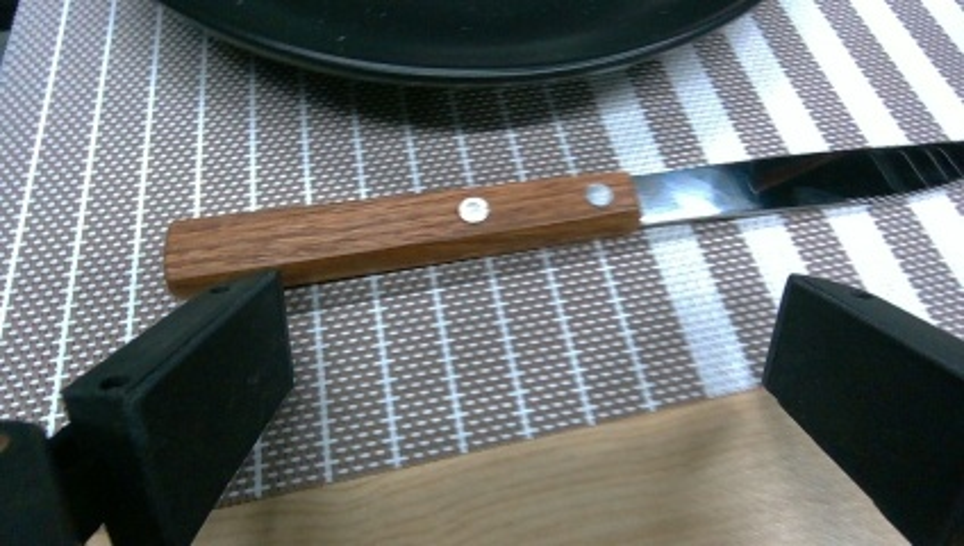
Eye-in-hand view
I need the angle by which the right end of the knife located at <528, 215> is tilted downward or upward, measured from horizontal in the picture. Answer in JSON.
{"direction": "up", "degrees": 7}

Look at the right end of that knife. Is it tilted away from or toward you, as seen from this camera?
Away

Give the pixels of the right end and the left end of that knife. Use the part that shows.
<963, 162> and <162, 261>

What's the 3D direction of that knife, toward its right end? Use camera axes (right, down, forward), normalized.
[0.98, -0.14, 0.17]

